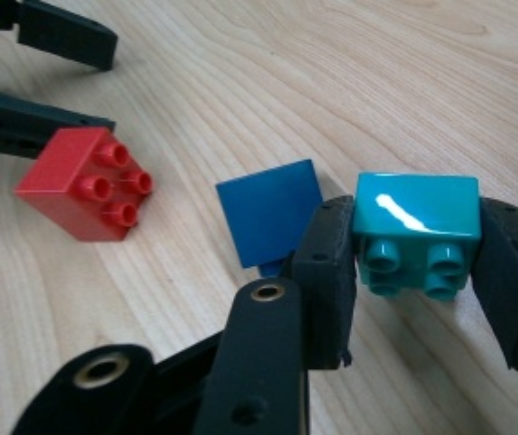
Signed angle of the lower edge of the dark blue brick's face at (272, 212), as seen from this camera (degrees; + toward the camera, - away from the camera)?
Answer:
-7
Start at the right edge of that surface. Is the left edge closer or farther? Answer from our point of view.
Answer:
Farther.
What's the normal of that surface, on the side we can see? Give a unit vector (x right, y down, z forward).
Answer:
x=-0.19, y=0.12, z=-0.97
